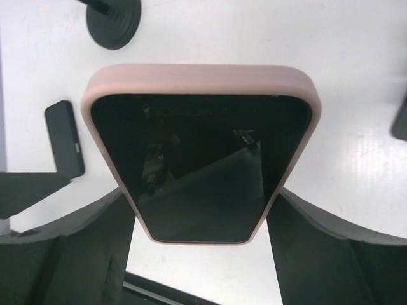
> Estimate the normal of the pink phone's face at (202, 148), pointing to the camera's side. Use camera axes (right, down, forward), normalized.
(-0.01, 0.78, -0.63)
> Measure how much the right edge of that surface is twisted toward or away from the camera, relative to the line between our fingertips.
1 degree toward the camera.
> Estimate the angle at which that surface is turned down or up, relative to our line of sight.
50 degrees down.
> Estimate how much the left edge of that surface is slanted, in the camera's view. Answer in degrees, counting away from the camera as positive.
1
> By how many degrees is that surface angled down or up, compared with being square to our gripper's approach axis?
1 degree down.
